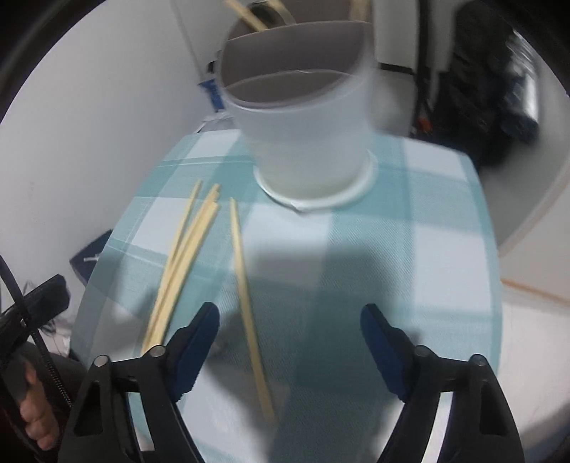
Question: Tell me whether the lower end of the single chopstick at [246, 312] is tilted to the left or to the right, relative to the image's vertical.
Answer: To the right

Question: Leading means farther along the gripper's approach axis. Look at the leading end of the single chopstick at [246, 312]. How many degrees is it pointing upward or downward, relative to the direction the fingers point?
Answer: Upward by 43 degrees

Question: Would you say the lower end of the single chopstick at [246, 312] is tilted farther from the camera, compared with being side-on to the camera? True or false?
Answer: False

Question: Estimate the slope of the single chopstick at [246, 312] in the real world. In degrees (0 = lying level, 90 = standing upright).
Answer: 0 degrees

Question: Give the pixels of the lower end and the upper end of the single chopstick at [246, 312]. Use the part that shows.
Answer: [270, 422] and [232, 198]

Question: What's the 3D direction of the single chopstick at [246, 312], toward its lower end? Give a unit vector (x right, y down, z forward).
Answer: (0.21, 0.79, -0.57)

